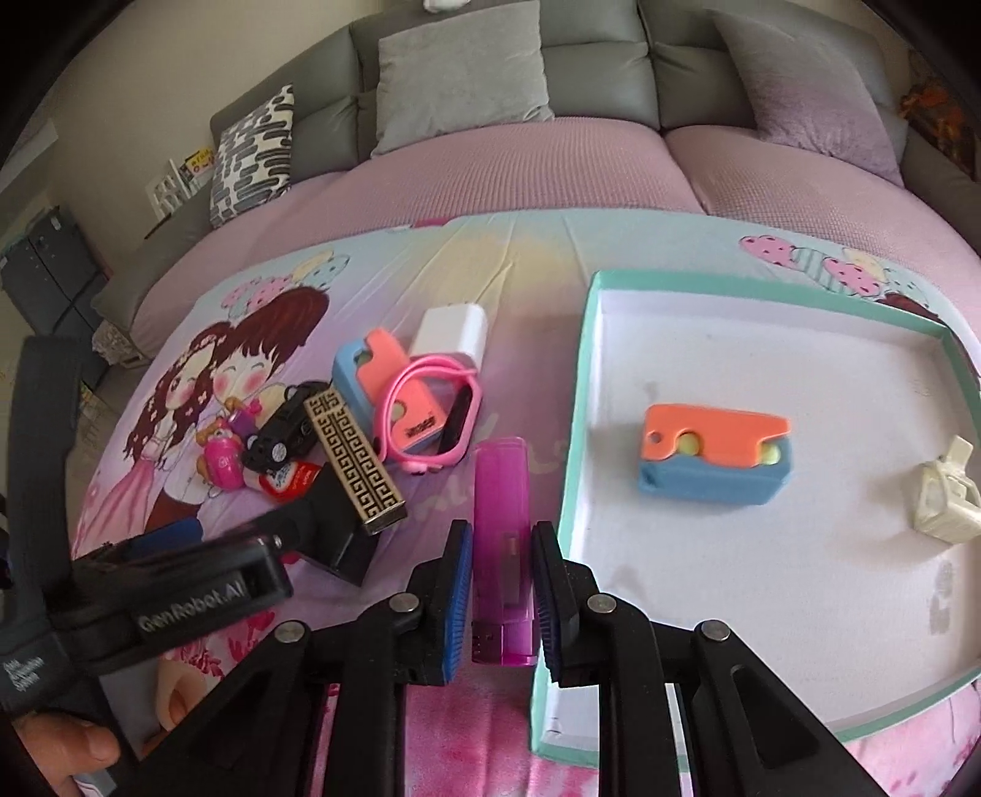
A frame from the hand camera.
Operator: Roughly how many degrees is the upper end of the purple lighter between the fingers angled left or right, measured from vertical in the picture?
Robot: left by 1 degree
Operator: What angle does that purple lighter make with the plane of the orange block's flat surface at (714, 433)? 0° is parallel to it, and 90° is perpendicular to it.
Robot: 0 degrees
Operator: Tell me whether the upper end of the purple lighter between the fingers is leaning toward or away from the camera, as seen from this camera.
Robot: away
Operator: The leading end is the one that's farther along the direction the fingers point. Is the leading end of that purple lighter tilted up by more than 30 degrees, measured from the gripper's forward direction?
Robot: yes
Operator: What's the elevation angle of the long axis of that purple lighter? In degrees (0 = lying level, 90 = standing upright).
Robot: 2 degrees
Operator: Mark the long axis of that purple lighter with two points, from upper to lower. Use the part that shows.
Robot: (500, 438) and (504, 666)
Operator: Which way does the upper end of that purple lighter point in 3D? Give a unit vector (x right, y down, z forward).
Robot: (0.00, -0.81, 0.59)
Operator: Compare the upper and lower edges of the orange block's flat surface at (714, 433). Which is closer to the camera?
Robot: lower
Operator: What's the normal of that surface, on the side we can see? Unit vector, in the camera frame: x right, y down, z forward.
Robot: (-0.27, -0.56, -0.78)
